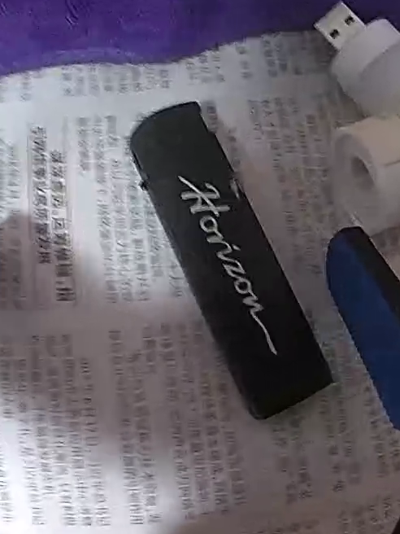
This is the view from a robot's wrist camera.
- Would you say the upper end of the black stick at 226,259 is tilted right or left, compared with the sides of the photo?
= Left
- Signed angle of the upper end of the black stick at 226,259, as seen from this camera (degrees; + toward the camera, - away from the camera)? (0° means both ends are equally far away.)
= -5
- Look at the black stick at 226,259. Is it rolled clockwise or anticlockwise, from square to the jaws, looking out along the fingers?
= Anticlockwise
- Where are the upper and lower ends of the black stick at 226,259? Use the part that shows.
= 156,111 and 297,405
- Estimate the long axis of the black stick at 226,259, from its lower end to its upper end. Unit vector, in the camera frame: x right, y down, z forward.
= (-0.42, -0.91, 0.08)
